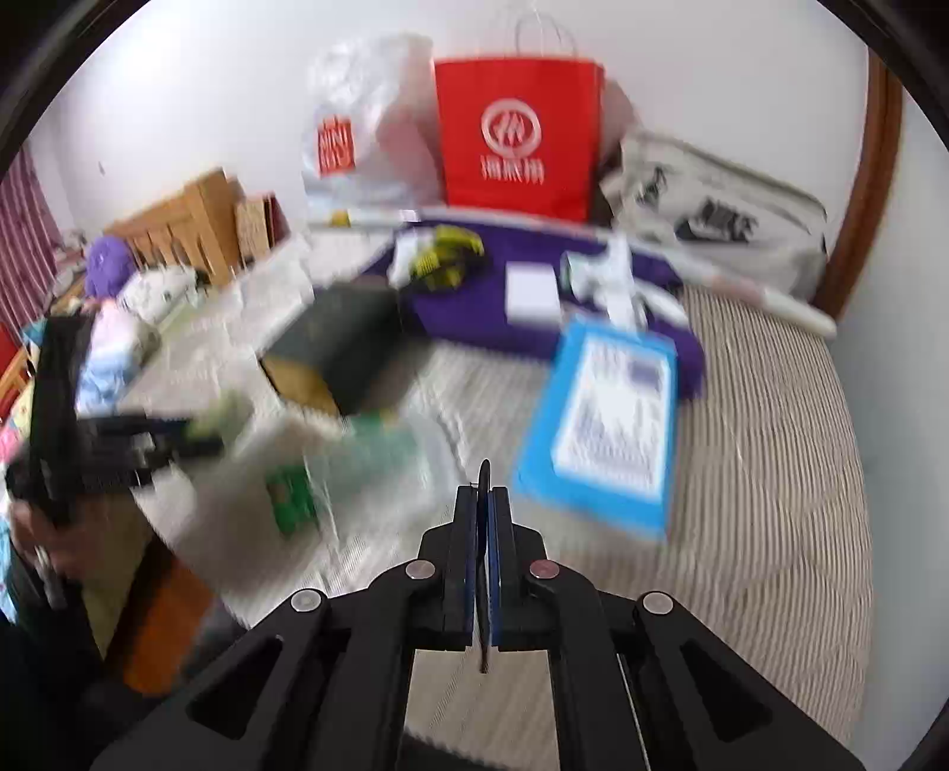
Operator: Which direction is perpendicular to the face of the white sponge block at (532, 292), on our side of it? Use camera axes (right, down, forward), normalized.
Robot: x=-0.03, y=-0.64, z=-0.77
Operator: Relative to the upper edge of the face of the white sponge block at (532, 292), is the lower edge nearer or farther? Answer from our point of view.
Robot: Nearer.
